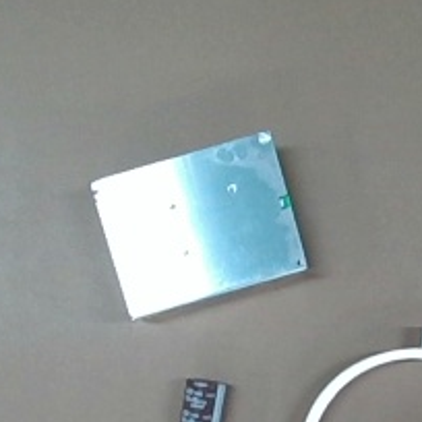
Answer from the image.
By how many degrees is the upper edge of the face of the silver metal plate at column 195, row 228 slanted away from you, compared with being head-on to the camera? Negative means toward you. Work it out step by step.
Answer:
Normal (right, down, forward): (-0.07, -0.14, -0.99)
Result: 7
